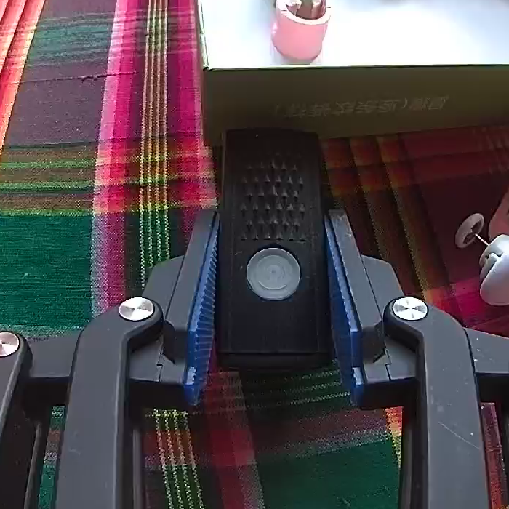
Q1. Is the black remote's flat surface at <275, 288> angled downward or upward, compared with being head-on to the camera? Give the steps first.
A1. Normal (right, down, forward): x=-0.03, y=-0.29, z=-0.96
Result: upward

